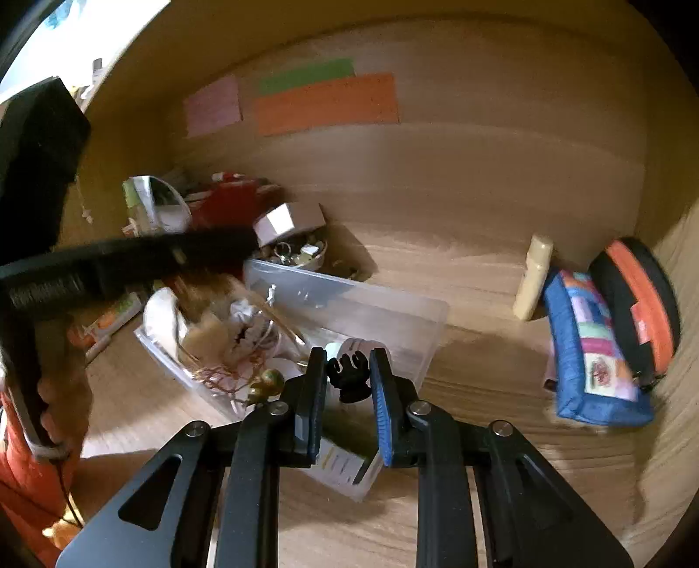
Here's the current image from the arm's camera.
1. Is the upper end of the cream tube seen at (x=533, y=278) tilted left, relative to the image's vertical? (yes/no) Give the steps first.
Ends: upper (x=543, y=236); lower (x=520, y=320)
Result: no
